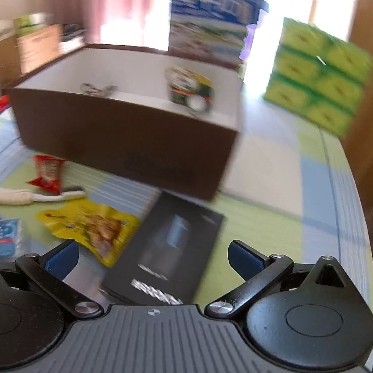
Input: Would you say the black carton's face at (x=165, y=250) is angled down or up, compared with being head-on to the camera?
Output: up
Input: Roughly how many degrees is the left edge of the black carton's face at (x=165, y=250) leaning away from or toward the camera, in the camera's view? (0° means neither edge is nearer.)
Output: 7 degrees toward the camera
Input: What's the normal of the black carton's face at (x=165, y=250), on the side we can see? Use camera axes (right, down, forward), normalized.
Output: [0.16, -0.69, -0.71]
